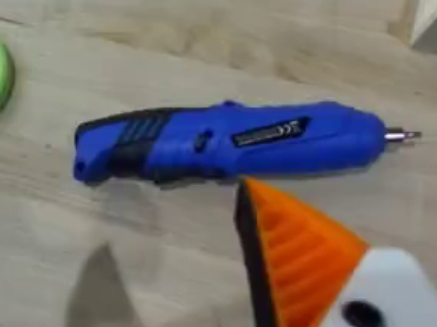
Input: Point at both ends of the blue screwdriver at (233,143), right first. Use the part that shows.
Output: (421,136) and (73,148)
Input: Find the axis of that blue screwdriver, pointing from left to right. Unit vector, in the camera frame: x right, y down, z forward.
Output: (1.00, -0.03, 0.03)
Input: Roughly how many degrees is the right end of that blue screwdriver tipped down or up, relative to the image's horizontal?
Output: Up by 2°.
